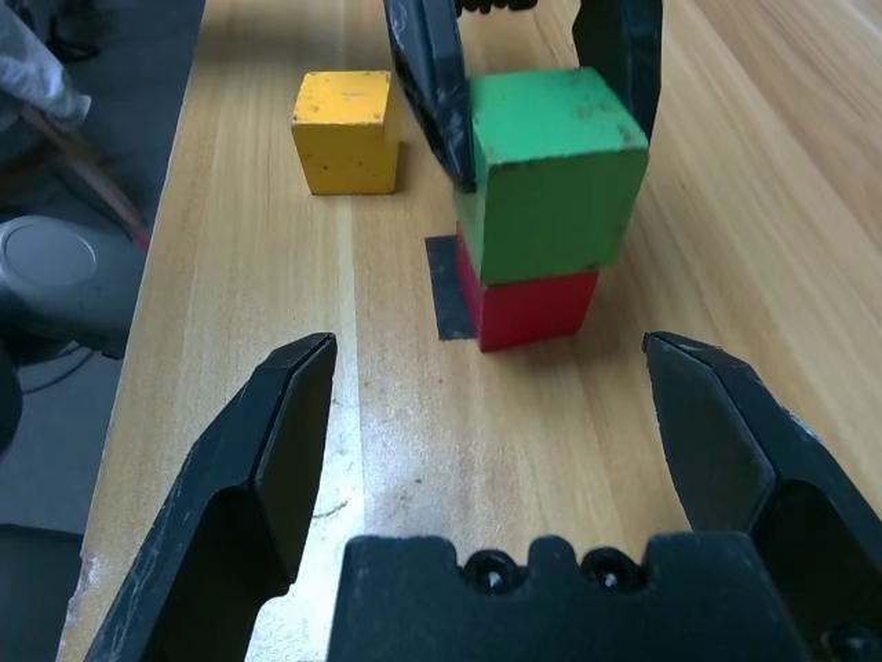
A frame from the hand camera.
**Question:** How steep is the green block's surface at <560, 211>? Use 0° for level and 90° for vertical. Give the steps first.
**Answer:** Normal (right, down, forward): x=0.12, y=0.79, z=-0.60
Up: x=-0.02, y=-0.54, z=-0.84
Result: 86 degrees.

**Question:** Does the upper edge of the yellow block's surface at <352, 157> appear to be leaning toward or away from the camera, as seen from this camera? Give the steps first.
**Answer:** Normal (right, down, forward): x=0.01, y=0.80, z=-0.61
Result: Toward the camera.

